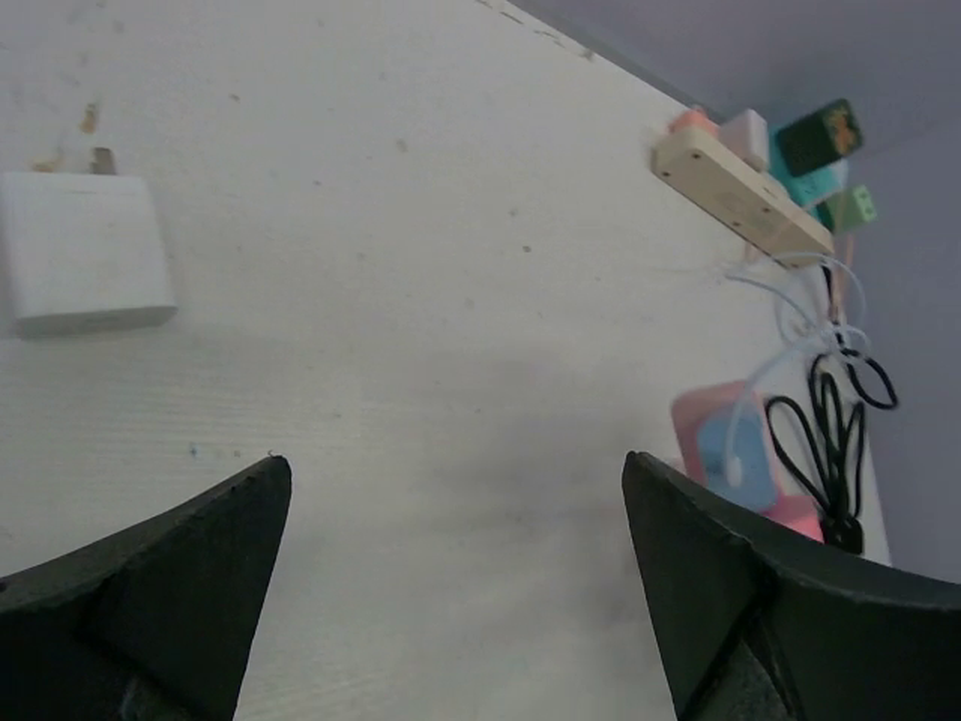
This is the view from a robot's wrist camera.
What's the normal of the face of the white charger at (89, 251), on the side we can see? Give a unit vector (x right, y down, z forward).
[0.59, -0.21, -0.78]
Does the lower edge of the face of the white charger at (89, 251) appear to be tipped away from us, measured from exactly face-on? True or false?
false
